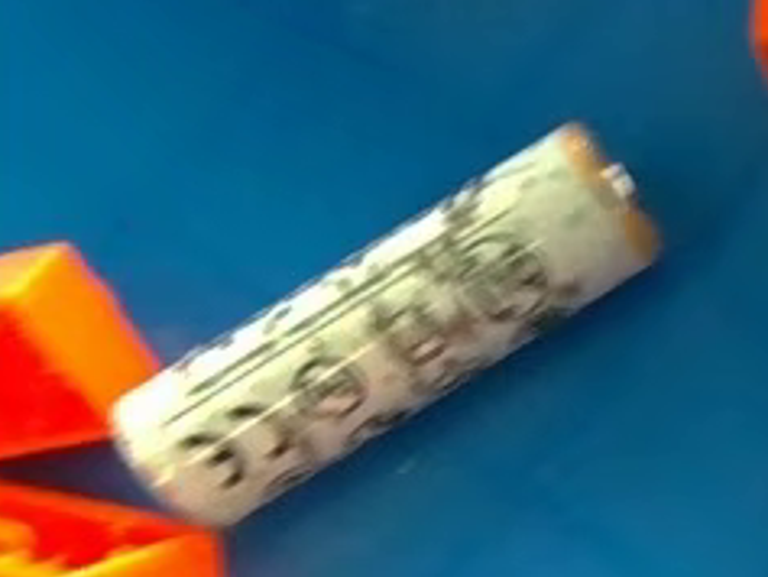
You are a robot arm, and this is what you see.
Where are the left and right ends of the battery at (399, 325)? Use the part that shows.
(144, 483) and (630, 182)

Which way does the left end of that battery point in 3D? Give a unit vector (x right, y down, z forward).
x=-0.79, y=0.55, z=0.27

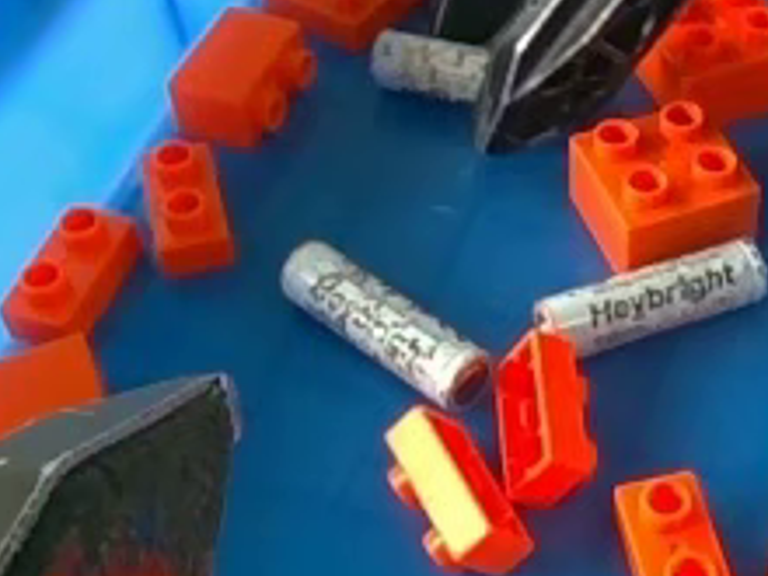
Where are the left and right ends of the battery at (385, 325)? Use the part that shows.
(289, 257) and (479, 391)

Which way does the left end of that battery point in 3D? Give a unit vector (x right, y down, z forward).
x=-0.70, y=-0.49, z=0.52

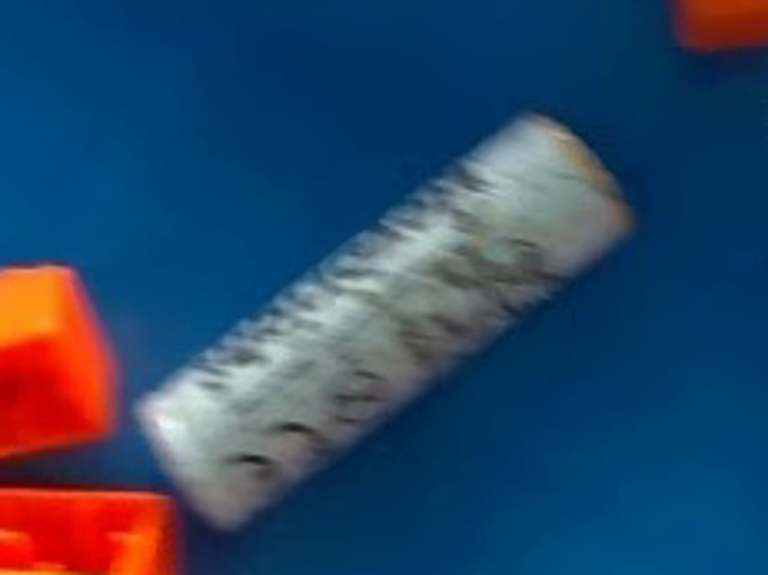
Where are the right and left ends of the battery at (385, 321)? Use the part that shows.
(594, 157) and (174, 485)

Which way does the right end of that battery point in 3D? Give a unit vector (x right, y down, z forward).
x=0.79, y=-0.62, z=0.00

